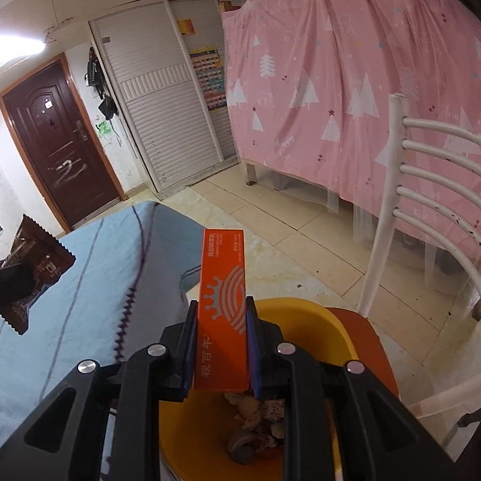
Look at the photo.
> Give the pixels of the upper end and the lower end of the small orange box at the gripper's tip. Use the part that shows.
<223, 229> and <220, 391>
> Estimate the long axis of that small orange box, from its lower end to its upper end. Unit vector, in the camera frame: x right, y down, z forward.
x=-0.04, y=-0.80, z=0.60
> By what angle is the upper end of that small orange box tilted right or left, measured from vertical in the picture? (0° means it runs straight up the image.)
1° right
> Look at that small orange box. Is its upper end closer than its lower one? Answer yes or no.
No
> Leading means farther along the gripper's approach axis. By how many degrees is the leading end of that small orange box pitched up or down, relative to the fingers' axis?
40° up
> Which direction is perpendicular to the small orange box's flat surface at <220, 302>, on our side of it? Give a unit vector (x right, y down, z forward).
x=0.06, y=-0.61, z=-0.79
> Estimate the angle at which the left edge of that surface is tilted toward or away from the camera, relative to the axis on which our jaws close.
1° away from the camera
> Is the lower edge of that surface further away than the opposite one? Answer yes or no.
No
